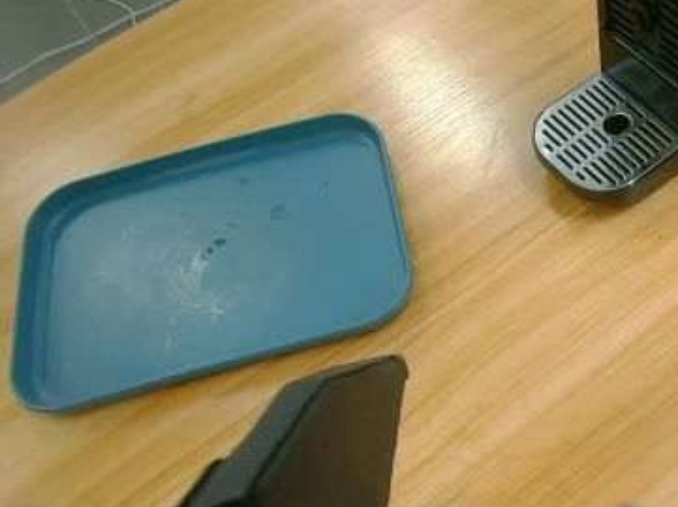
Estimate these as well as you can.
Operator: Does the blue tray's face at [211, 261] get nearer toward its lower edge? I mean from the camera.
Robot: Yes
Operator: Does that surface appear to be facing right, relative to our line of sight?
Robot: No
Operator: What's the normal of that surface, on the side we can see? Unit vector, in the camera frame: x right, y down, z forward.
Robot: [-0.40, -0.55, -0.74]
